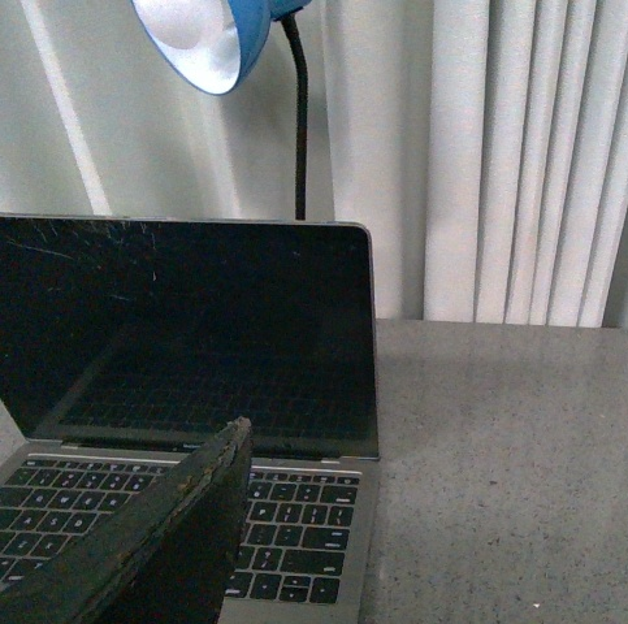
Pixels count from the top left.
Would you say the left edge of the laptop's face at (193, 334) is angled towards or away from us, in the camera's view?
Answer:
away
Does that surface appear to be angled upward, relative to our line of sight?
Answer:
no
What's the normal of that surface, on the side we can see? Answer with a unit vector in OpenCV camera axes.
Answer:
(-0.21, 0.59, -0.78)
